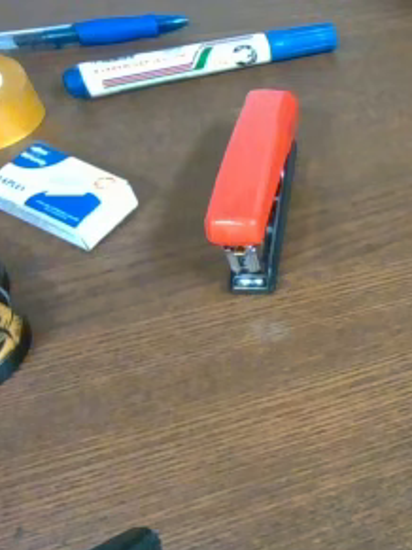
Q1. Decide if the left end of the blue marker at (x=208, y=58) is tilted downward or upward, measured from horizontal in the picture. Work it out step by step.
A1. Ends: left (x=65, y=85); right (x=337, y=33)
Result: downward

